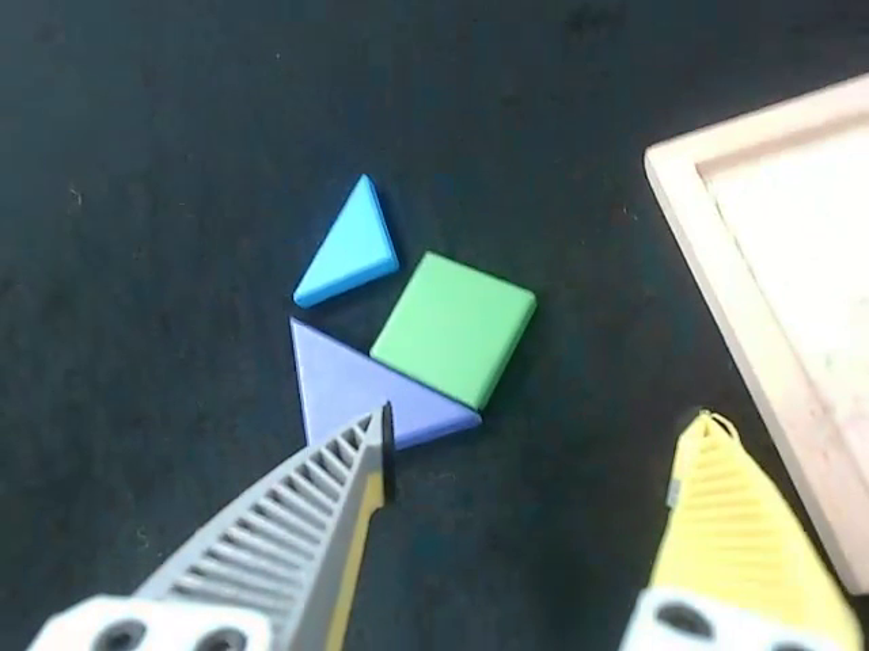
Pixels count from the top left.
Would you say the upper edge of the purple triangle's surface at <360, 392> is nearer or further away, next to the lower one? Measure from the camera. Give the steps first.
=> Normal (right, down, forward): [-0.26, -0.36, -0.90]
Result: Further away
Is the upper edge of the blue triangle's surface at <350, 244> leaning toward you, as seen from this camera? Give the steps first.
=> Normal (right, down, forward): [-0.28, -0.34, -0.90]
Result: No
